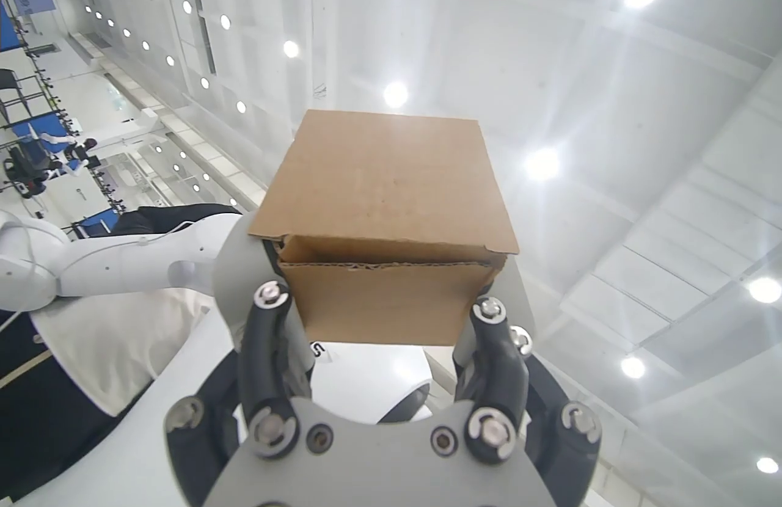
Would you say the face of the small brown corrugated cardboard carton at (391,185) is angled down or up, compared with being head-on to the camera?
up
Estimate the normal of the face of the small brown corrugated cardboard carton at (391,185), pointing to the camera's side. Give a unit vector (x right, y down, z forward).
x=0.05, y=-0.58, z=-0.82
